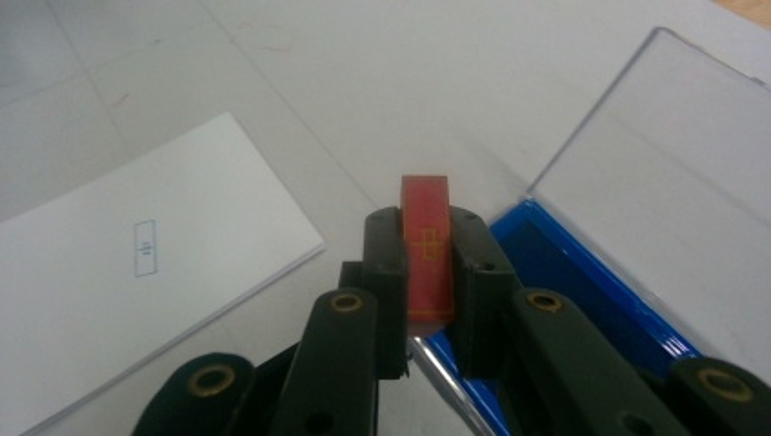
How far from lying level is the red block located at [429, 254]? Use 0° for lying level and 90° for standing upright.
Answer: 5°
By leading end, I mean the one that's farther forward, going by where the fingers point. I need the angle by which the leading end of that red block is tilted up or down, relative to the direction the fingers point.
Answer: up by 47°
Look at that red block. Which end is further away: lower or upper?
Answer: the upper end
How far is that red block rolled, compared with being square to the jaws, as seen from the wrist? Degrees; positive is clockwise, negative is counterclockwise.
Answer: -1
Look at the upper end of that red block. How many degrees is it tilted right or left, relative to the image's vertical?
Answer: left by 3°
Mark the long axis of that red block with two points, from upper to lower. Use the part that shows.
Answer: [425, 176] and [433, 335]
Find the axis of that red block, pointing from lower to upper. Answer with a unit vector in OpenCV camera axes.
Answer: x=-0.01, y=-0.90, z=0.43
